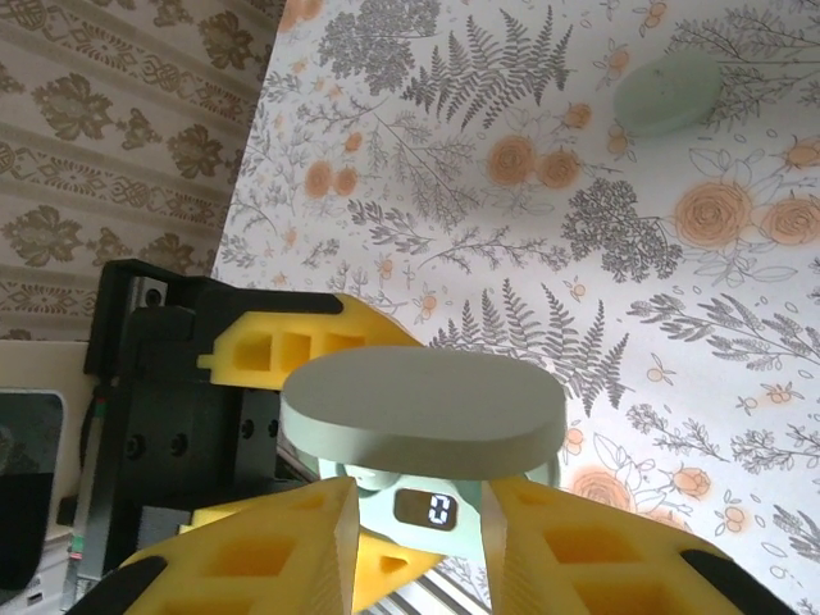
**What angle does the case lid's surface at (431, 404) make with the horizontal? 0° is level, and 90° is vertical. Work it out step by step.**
Normal (right, down, forward): [-0.04, -0.93, -0.36]
Up: [-0.59, -0.09, -0.80]
Result: 67°

